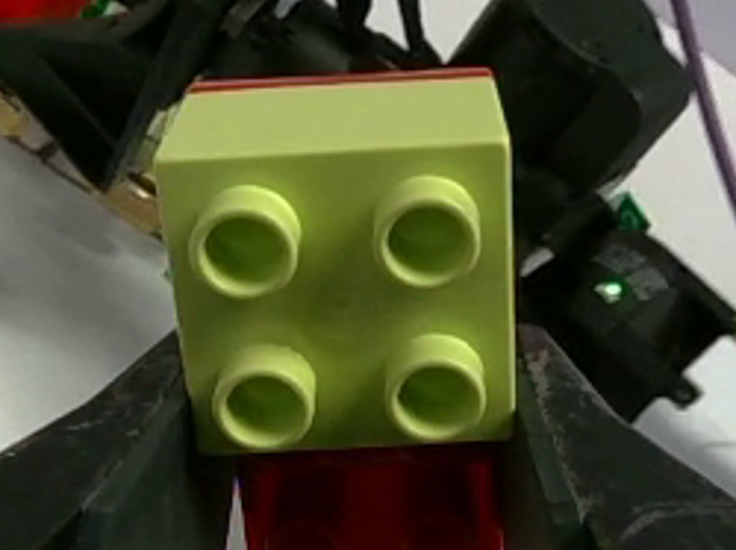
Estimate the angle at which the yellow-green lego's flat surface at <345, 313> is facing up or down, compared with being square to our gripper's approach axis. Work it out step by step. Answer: Normal (right, down, forward): (0.00, 0.42, -0.91)
Fingers: (0.03, -0.80, 0.59)
Result: Up by 29°.
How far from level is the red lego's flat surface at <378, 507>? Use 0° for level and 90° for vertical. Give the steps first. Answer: Normal (right, down, forward): (0.04, 0.49, -0.87)
Up: (0.62, -0.27, -0.74)
Result: 57°.
